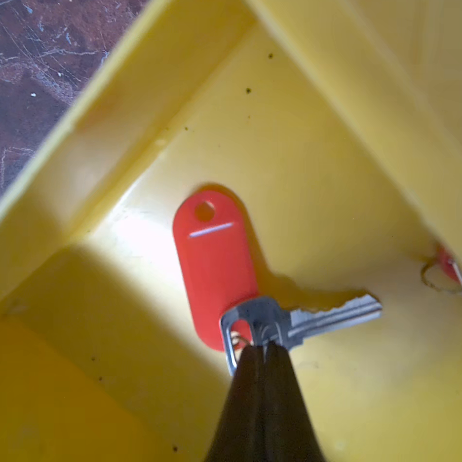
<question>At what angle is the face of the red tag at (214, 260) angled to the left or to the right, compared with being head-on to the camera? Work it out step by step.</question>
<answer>Normal (right, down, forward): x=-0.13, y=0.32, z=-0.94
Result: 11 degrees left</answer>
